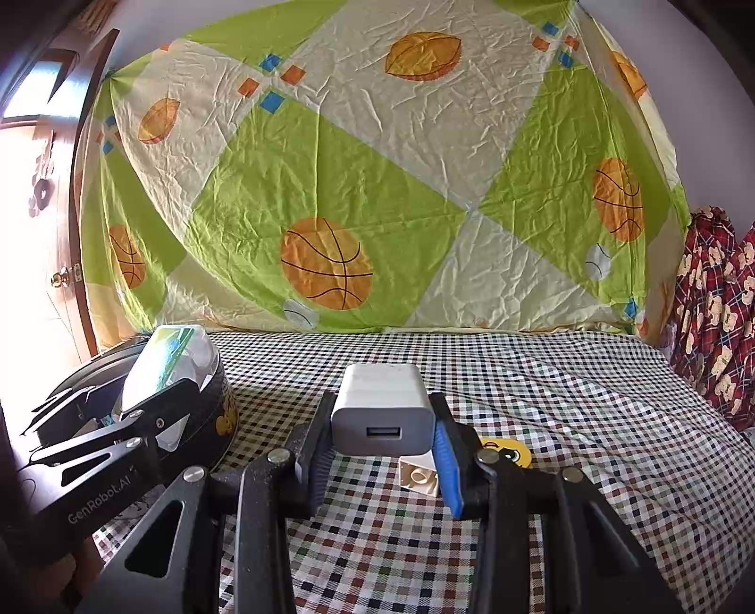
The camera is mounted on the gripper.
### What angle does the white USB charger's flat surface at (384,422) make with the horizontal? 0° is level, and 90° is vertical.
77°

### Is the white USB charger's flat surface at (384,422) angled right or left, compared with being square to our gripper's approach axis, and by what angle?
Left by 1°

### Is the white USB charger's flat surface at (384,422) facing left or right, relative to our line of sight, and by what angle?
0°

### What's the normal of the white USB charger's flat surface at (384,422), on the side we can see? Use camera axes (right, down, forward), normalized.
x=-0.03, y=0.04, z=-1.00

